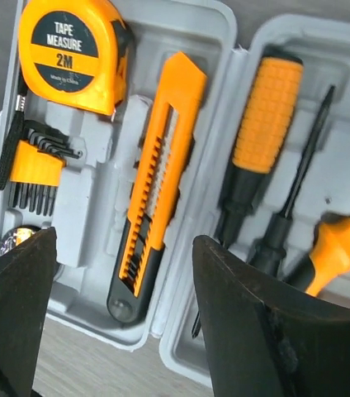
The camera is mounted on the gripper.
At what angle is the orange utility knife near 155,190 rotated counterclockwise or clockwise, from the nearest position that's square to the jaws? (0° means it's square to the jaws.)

14° CW

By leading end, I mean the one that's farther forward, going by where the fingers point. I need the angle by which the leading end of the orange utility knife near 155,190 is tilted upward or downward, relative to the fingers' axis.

56° up

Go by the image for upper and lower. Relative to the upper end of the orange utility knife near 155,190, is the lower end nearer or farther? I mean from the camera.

farther

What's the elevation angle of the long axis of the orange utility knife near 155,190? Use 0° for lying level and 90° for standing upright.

1°

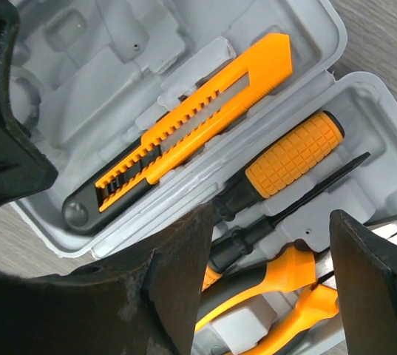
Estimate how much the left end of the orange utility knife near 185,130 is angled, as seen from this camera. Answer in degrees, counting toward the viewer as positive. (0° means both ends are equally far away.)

-19

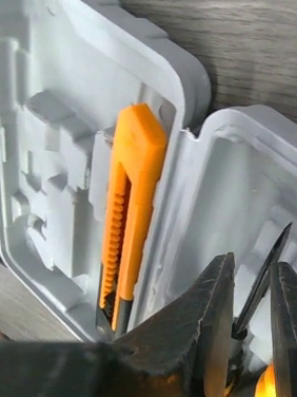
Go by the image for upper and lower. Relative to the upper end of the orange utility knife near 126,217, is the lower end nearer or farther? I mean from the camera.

farther

